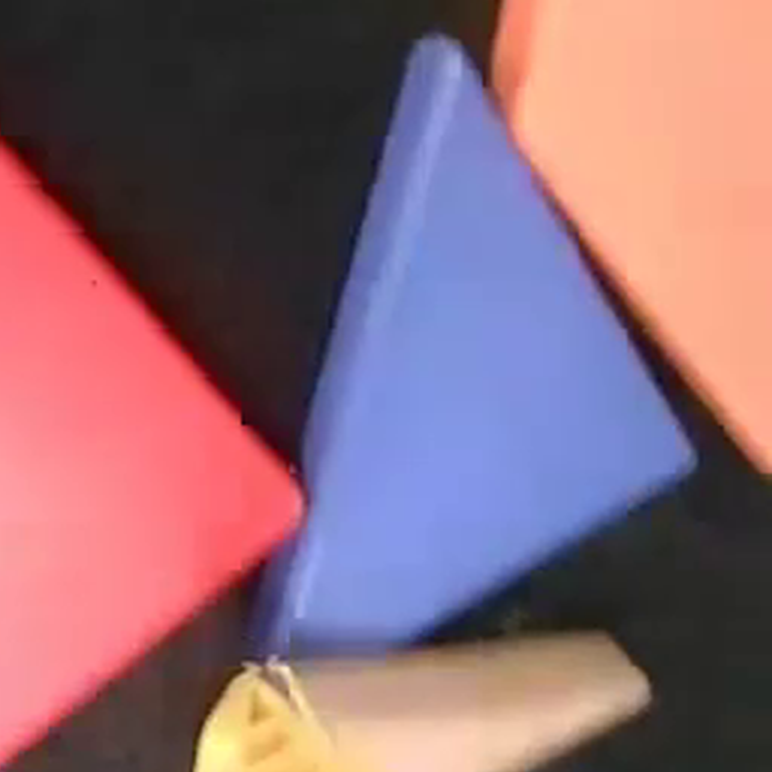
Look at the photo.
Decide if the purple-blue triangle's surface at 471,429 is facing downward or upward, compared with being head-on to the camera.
downward

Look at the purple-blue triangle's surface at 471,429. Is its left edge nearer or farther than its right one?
nearer

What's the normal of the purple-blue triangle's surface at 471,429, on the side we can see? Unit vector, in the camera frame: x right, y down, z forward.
x=0.39, y=0.37, z=-0.84

